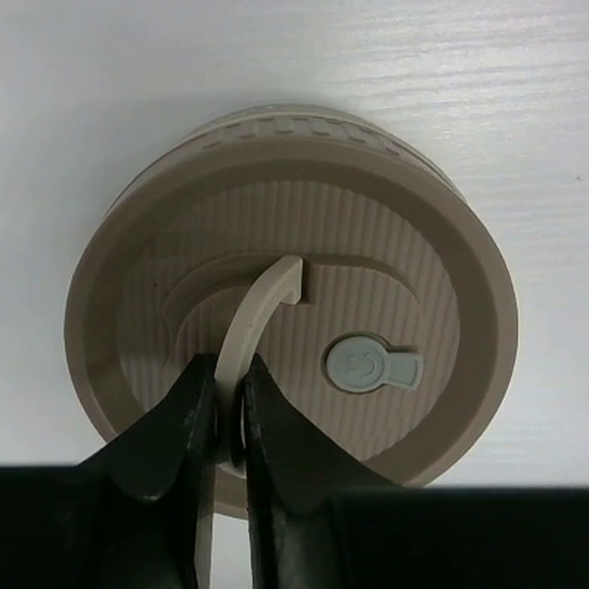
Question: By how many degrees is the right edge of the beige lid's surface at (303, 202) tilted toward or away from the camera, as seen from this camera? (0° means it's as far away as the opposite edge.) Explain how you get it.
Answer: Normal (right, down, forward): (0.00, 0.37, -0.93)
Result: away by 1°

